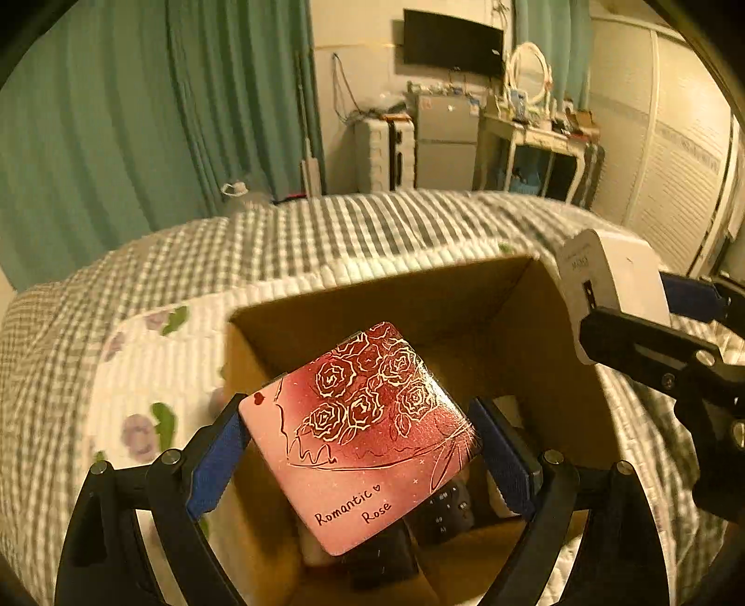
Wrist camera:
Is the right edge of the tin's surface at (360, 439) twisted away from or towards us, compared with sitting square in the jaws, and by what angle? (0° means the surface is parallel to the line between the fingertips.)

away by 3 degrees

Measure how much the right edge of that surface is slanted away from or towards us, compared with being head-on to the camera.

away by 4 degrees

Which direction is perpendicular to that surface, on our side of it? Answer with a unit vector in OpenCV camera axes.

[0.11, -0.49, -0.87]

